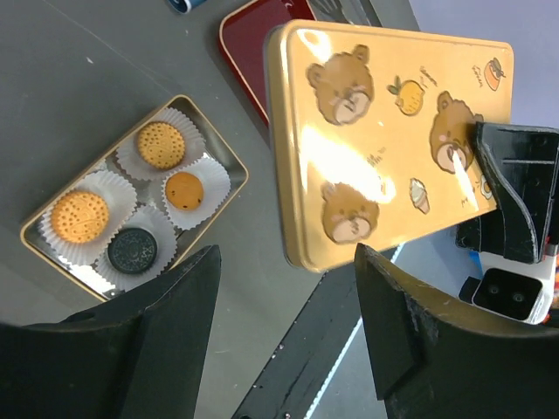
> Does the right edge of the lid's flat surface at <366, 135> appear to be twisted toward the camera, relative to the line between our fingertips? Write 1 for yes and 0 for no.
0
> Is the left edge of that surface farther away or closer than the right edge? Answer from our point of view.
closer
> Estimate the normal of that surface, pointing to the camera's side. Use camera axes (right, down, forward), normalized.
x=0.51, y=0.13, z=-0.85
